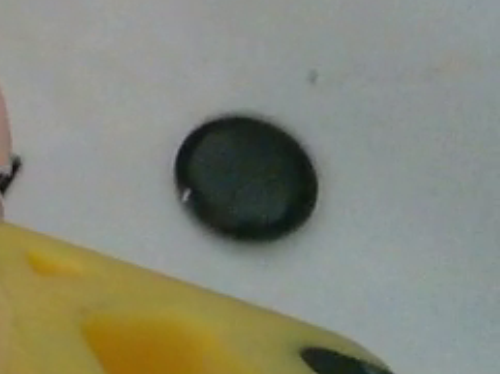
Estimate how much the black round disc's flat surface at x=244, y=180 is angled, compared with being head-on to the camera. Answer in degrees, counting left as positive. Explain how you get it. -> Normal (right, down, forward): x=0.00, y=-0.26, z=-0.97
Result: 0
